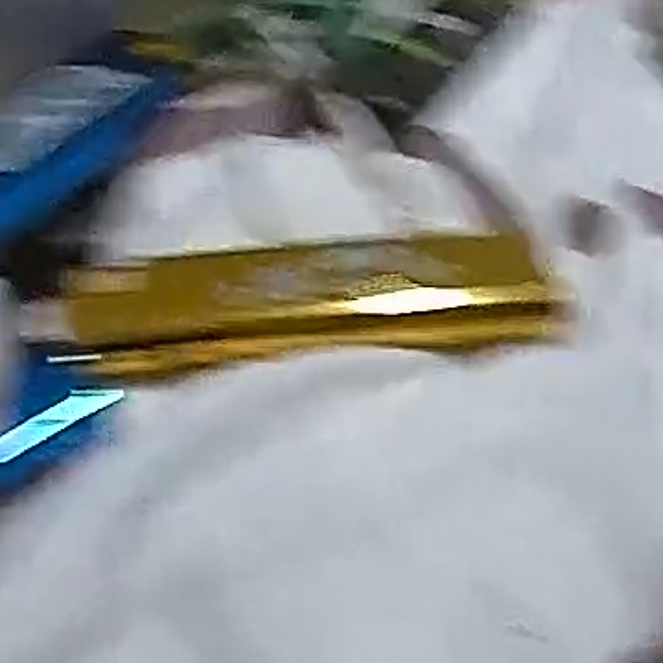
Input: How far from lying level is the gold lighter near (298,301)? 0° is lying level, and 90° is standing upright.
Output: 2 degrees
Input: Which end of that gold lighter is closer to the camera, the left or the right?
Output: Left
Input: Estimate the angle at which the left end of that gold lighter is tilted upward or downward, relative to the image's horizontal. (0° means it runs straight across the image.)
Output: 6 degrees down
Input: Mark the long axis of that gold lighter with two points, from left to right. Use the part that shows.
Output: (37,333) and (560,280)
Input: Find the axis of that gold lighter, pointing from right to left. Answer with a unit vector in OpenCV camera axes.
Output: x=-0.96, y=0.10, z=-0.27
